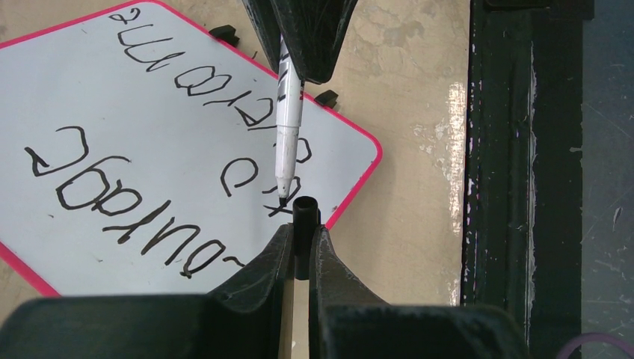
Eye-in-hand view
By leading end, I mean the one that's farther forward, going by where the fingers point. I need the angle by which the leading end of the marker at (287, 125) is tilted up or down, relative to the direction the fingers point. 57° up
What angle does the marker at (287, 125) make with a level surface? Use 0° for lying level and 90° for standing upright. 22°
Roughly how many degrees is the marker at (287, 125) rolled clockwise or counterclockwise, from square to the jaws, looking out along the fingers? 3° clockwise
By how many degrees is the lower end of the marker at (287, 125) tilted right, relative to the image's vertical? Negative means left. -2
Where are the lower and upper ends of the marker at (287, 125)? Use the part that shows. (284, 206) and (290, 39)
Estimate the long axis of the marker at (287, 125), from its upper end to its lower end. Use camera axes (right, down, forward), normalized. [-0.05, 0.96, 0.26]
